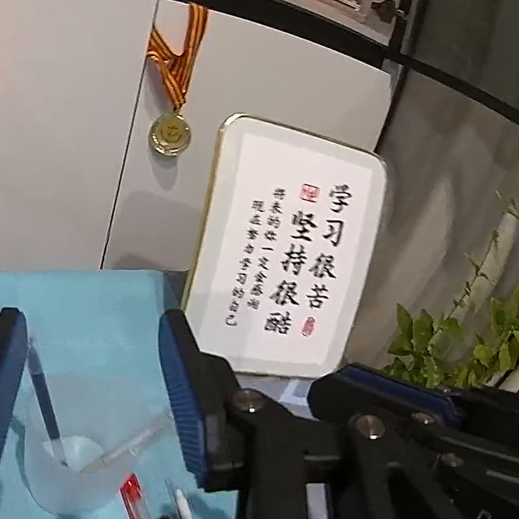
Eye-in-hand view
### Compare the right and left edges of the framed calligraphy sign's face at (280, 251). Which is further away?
right

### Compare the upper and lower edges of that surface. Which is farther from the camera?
lower

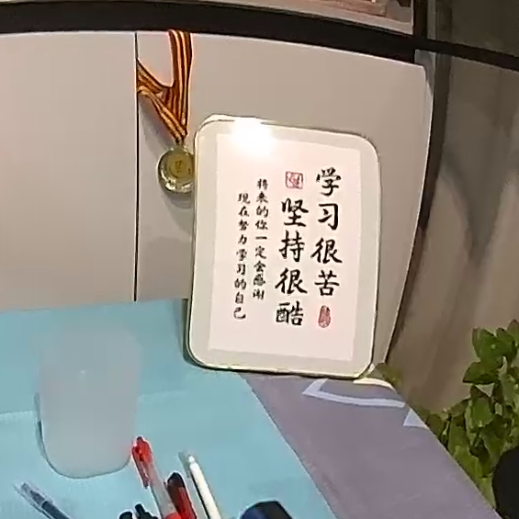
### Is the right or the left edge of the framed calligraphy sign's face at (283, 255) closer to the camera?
left

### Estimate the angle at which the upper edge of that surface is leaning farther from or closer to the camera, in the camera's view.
4° farther

